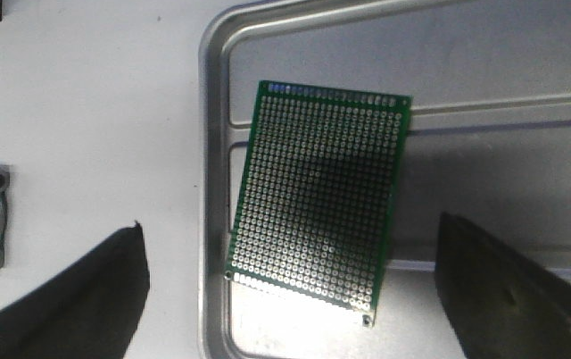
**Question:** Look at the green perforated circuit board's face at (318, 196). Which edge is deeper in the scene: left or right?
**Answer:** left

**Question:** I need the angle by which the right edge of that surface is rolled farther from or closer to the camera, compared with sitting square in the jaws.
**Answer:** closer by 24°

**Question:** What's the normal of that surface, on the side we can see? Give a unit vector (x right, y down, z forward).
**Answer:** x=-0.41, y=0.00, z=-0.91

